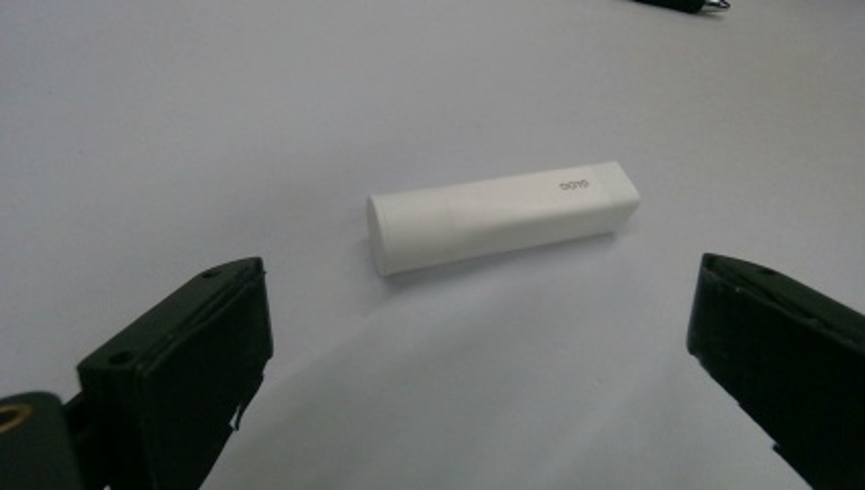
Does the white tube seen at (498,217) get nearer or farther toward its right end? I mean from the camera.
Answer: farther
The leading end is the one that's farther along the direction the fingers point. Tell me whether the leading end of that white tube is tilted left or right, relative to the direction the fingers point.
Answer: right
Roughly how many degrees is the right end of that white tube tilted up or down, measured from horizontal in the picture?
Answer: up by 10 deg
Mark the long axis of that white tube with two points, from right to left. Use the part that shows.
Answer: (639,193) and (369,239)
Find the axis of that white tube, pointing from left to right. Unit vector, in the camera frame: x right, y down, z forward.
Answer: x=0.95, y=-0.17, z=0.27
